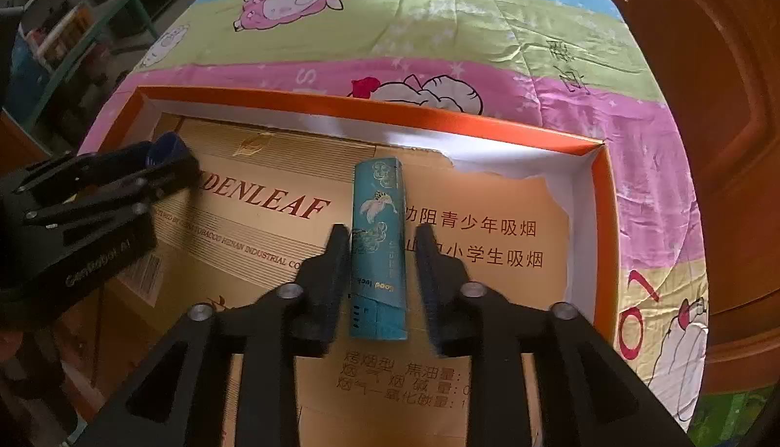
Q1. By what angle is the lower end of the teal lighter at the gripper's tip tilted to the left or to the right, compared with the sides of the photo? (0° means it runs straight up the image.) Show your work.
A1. Ends: lower (379, 340); upper (376, 157)
Result: Right by 1°

